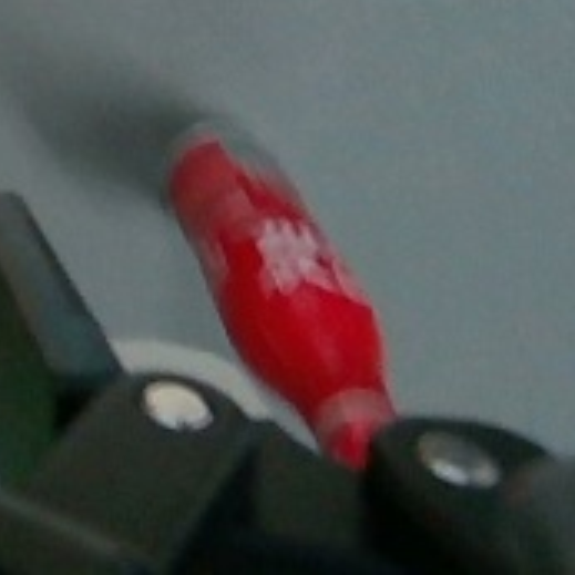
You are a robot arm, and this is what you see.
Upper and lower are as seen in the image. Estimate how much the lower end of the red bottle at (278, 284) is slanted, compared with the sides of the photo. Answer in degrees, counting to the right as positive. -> 31
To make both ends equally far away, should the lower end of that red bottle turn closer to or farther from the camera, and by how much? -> turn it farther from the camera by 45°
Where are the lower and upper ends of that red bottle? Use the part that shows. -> (381, 457) and (188, 132)
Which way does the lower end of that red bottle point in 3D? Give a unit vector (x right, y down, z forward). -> [0.33, 0.64, -0.69]
